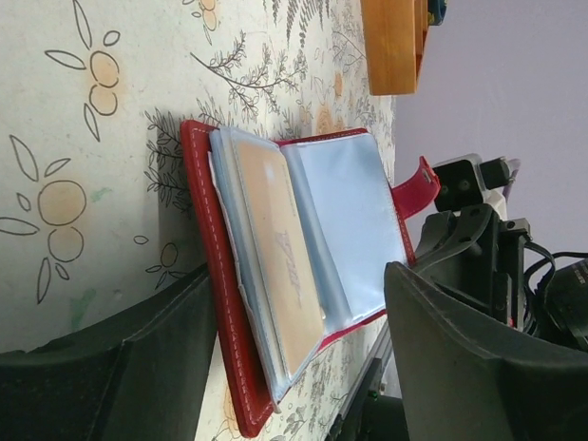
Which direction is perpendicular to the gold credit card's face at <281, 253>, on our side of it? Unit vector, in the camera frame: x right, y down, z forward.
[0.91, -0.23, -0.35]

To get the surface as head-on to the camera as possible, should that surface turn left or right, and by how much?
Turn it 67° left

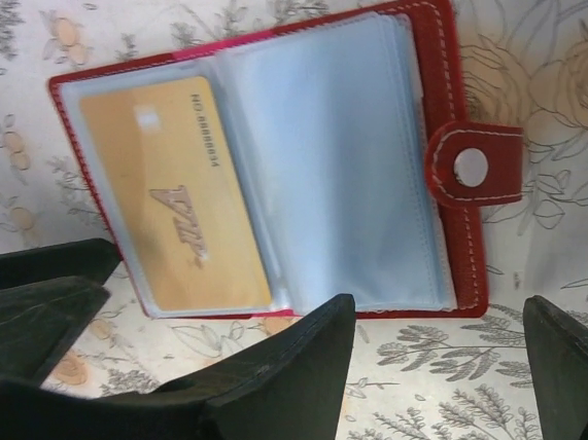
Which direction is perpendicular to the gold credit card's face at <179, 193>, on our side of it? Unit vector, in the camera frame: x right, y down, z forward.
[-0.49, 0.29, -0.82]

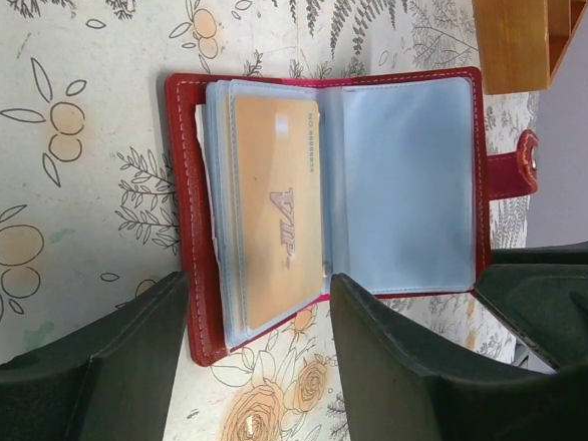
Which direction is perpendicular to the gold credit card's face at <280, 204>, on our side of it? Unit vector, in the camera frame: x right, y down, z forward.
[0.78, 0.08, -0.63]

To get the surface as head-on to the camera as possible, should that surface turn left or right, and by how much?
Turn it 49° left

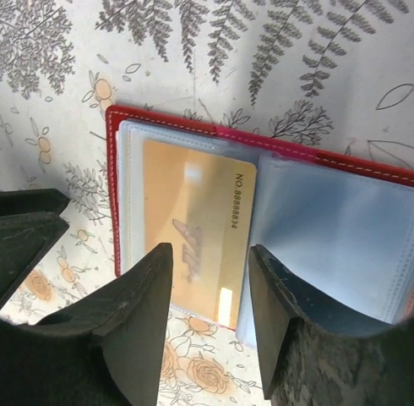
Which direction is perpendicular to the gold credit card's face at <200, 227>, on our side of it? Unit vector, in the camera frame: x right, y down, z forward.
[-0.43, 0.36, -0.82]

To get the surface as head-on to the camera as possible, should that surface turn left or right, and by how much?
Turn it 30° right

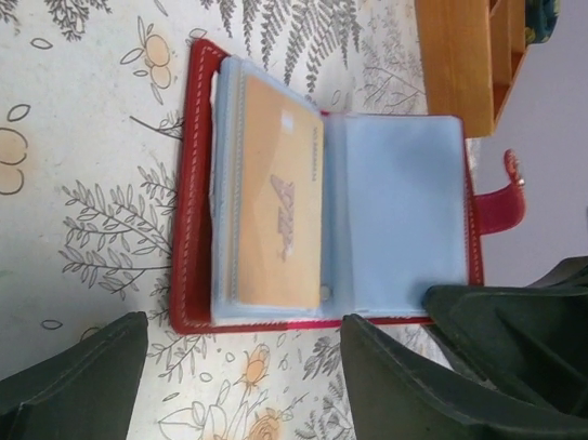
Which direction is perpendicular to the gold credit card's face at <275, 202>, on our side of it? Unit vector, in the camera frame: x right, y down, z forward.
[0.78, -0.10, -0.62]

